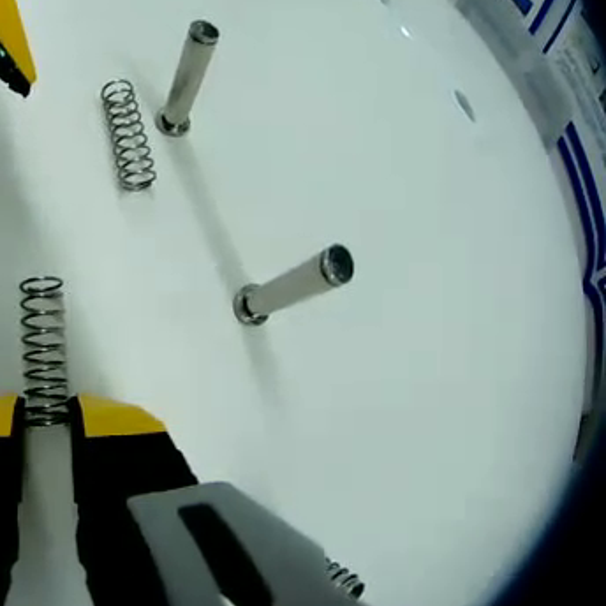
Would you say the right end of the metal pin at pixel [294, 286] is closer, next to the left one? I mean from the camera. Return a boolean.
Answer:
True
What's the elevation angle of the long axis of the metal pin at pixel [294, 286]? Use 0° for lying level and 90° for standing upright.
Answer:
90 deg
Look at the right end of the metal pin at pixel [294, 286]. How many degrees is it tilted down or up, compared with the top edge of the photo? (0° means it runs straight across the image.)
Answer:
26 deg up
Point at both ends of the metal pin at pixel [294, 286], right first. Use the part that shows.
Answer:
[351, 256] and [235, 313]
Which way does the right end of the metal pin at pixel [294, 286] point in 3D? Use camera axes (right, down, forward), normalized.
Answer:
(0.57, -0.20, -0.80)
